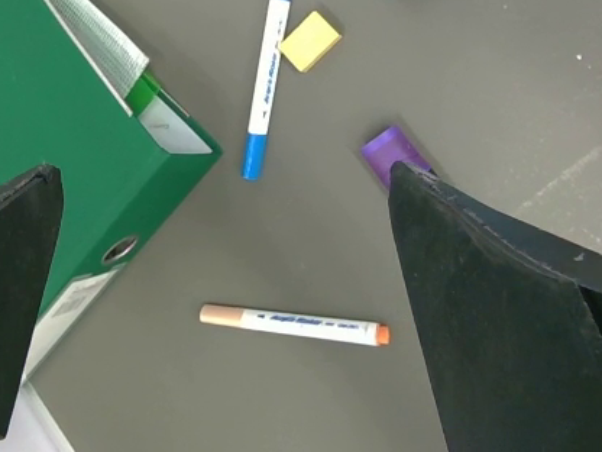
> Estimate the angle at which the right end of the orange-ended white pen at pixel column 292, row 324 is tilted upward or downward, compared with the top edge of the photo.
7° downward.
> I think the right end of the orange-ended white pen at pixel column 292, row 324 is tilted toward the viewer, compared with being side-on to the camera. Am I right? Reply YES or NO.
YES
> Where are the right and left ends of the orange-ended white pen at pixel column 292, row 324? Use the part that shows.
column 390, row 335 and column 200, row 313
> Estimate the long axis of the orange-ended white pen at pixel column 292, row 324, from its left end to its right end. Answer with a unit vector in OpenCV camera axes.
(0.96, 0.03, -0.28)
